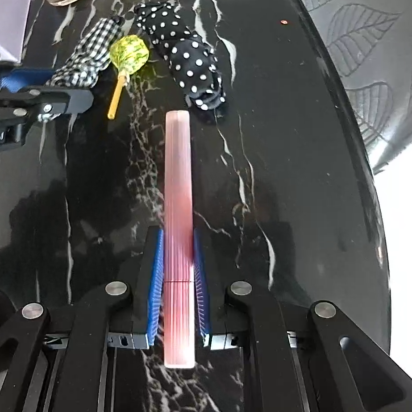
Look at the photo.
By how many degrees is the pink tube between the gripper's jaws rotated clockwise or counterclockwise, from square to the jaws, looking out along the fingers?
1 degree counterclockwise
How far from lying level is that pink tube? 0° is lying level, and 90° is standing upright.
10 degrees
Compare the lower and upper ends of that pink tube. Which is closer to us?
the lower end
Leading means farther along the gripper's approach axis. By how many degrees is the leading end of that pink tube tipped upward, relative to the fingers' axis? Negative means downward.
48
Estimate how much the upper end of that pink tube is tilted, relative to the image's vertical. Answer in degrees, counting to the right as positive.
0
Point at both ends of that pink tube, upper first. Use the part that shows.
[177, 110] and [179, 368]
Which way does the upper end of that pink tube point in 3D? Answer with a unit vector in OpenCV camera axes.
x=-0.05, y=-0.95, z=0.31
